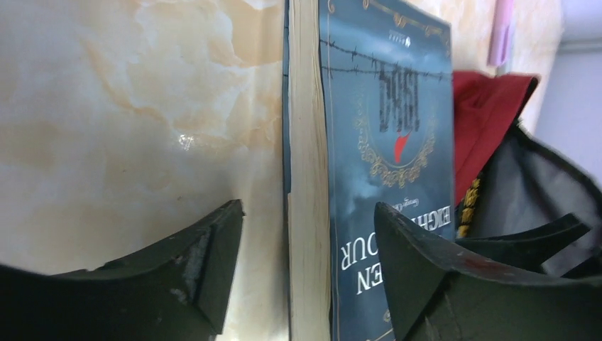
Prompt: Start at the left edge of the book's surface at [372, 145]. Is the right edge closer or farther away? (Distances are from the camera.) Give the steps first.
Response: Normal (right, down, forward): (0.57, 0.00, -0.82)
Result: farther away

